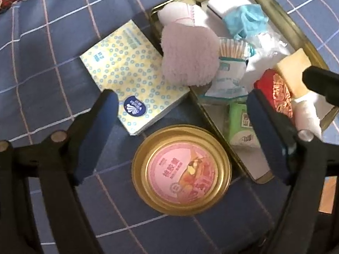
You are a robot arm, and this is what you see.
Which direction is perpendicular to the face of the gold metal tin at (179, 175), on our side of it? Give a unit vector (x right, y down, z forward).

[-0.02, -0.10, -0.99]

